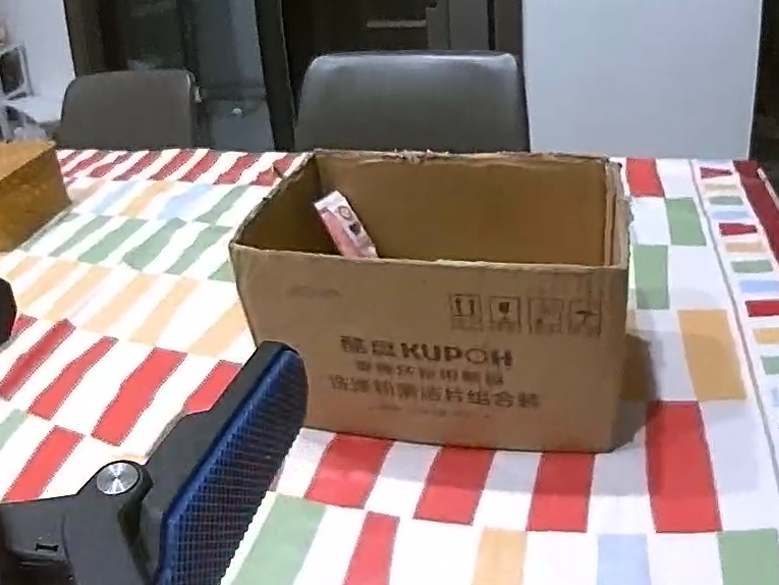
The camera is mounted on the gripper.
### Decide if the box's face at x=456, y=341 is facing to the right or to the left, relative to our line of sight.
Left

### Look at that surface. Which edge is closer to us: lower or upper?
Upper

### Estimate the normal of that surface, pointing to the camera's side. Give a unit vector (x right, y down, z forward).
(-0.28, 0.59, -0.76)

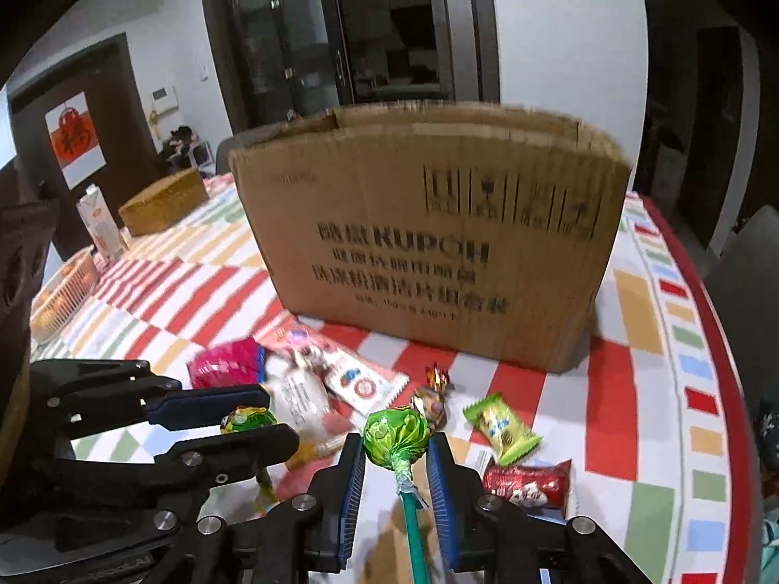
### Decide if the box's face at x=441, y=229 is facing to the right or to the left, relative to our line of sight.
Left

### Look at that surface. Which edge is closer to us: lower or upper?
Upper

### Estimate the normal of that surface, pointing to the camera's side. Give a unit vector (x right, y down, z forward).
(-0.39, 0.63, -0.67)

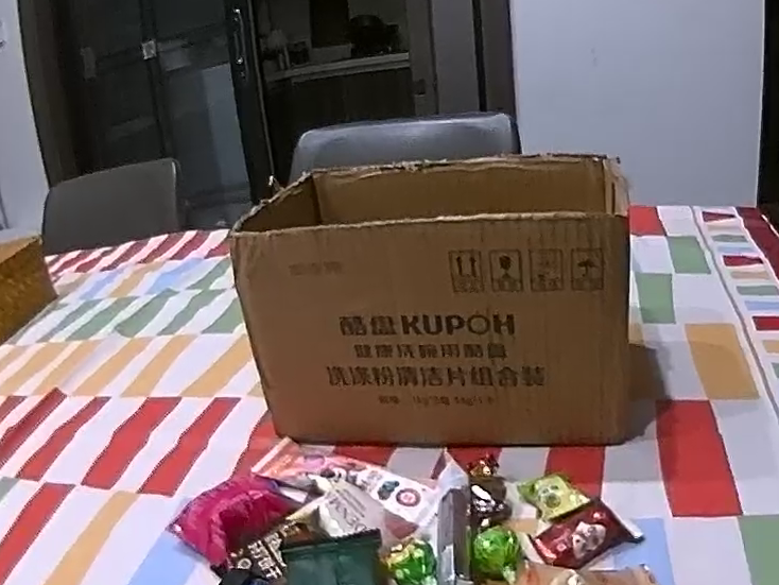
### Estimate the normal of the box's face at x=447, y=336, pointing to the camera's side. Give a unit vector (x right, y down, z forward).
(-0.26, 0.44, -0.86)

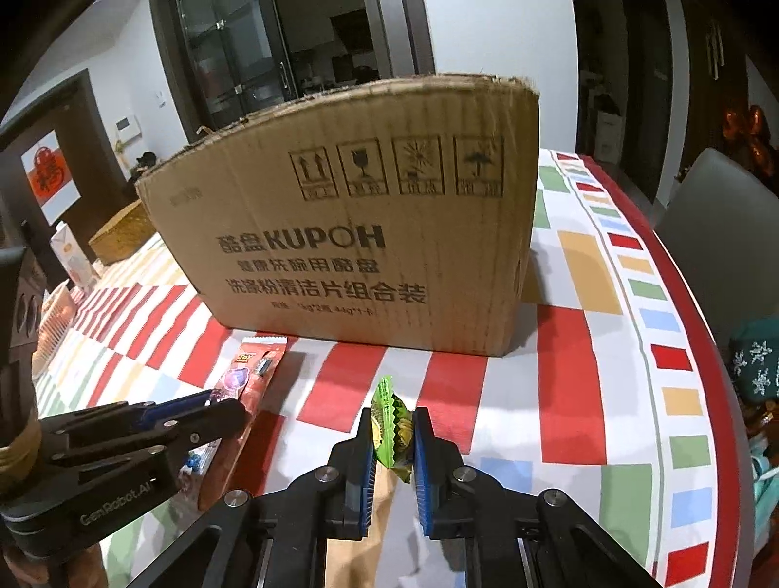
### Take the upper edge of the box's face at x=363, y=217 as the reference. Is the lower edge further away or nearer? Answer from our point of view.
Further away

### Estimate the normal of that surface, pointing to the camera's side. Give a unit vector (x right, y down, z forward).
(-0.25, 0.70, -0.67)

